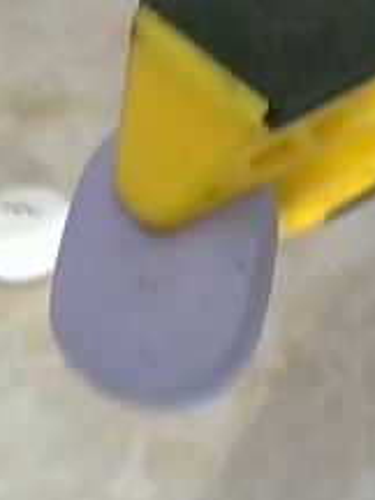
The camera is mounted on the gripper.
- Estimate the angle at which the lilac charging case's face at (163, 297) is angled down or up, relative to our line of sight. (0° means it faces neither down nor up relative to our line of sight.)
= up by 10°
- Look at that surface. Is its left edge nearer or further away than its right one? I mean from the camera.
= further away
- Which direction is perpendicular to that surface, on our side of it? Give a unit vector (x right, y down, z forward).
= x=-0.24, y=-0.21, z=-0.95
